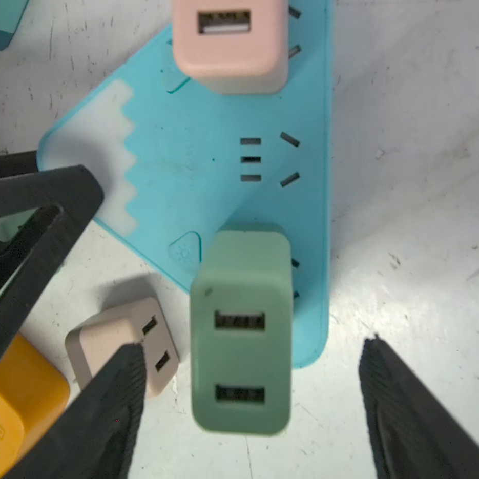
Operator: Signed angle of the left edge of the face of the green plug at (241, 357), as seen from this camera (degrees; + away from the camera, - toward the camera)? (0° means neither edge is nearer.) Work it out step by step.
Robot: Normal (right, down, forward): [-0.09, 0.29, -0.95]
Result: 6
